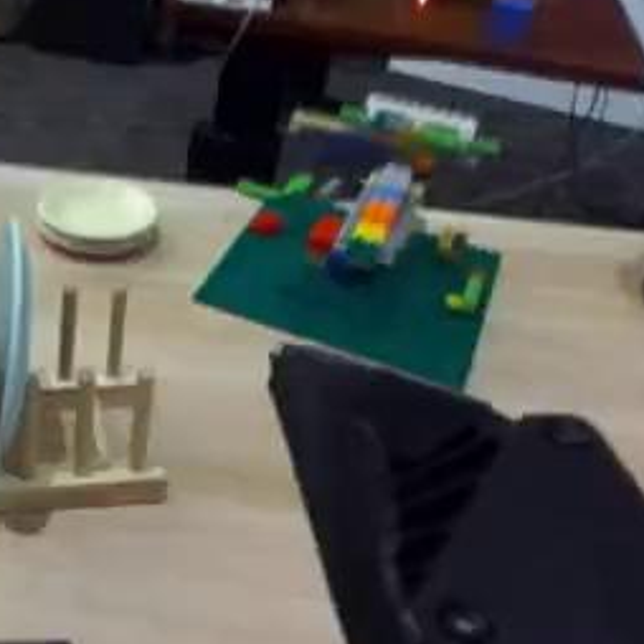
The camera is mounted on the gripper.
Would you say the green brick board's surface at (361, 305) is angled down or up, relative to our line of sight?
Up
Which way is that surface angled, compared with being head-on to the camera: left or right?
Right
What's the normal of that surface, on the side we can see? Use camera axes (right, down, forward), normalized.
[0.21, -0.79, -0.58]
